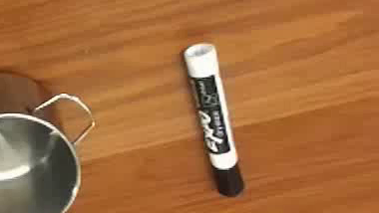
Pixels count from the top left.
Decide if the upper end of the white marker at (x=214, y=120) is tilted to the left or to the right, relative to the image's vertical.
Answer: left
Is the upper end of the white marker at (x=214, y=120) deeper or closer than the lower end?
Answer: closer
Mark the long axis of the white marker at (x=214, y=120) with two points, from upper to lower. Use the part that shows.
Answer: (x=197, y=43) and (x=231, y=197)
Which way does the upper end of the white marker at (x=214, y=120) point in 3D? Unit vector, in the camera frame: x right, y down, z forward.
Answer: [-0.19, -0.79, -0.58]
